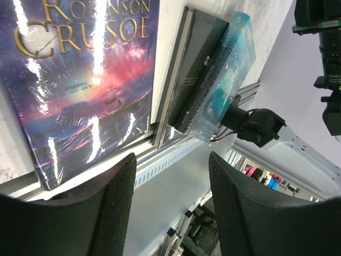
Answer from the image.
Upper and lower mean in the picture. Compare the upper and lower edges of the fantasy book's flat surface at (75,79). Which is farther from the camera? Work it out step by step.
Normal (right, down, forward): x=0.76, y=0.47, z=-0.45
Result: The lower edge.
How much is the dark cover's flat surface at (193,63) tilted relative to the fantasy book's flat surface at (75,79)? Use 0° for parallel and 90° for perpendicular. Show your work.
Normal (right, down, forward): x=0.74, y=0.45, z=-0.49
Other normal: x=0.76, y=0.47, z=-0.45
Result: 3 degrees.
